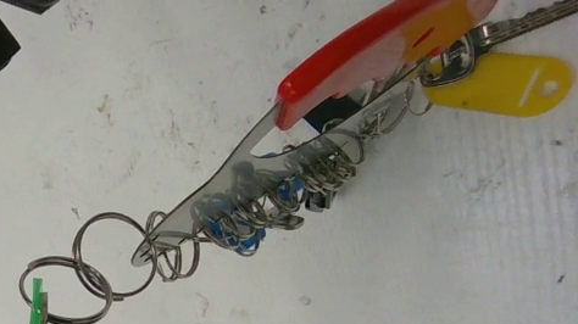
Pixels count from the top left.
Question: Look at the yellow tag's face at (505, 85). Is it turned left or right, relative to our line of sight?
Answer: left

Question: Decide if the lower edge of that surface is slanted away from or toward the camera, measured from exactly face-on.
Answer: away from the camera

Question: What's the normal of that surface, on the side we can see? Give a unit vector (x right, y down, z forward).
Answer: x=-0.40, y=0.24, z=-0.88

